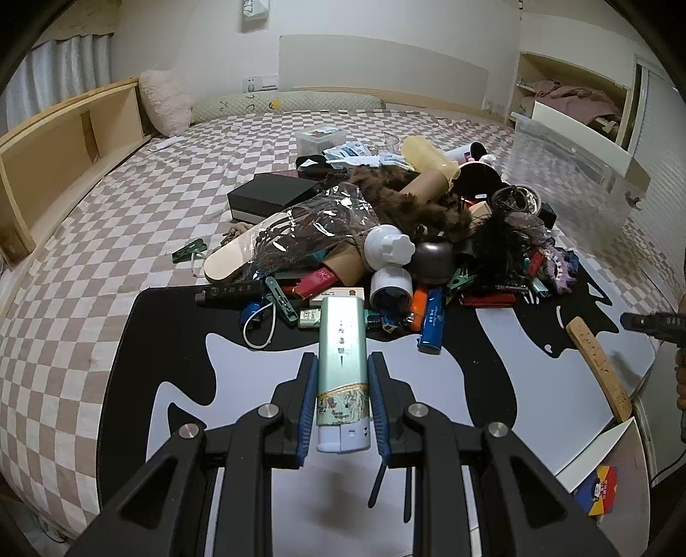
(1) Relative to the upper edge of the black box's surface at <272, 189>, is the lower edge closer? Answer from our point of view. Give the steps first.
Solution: Normal (right, down, forward): (0.04, -0.72, -0.69)
Result: Yes.
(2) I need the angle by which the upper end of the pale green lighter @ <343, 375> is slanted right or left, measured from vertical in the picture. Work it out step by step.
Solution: Ends: upper <341, 295>; lower <344, 453>
Result: Left by 1 deg.
